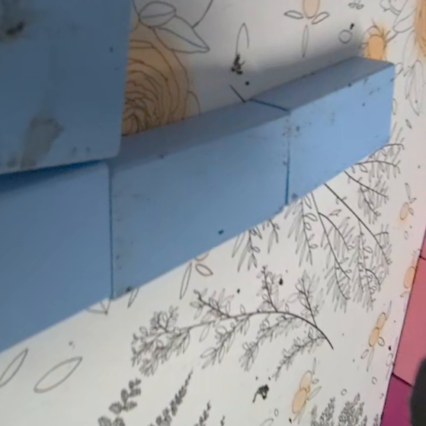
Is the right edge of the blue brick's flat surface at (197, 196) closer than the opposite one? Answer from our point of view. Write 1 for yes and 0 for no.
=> 0
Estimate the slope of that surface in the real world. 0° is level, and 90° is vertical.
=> 0°
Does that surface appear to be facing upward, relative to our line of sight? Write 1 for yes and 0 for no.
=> 0
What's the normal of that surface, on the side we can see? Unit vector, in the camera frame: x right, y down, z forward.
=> x=0.72, y=0.34, z=-0.60
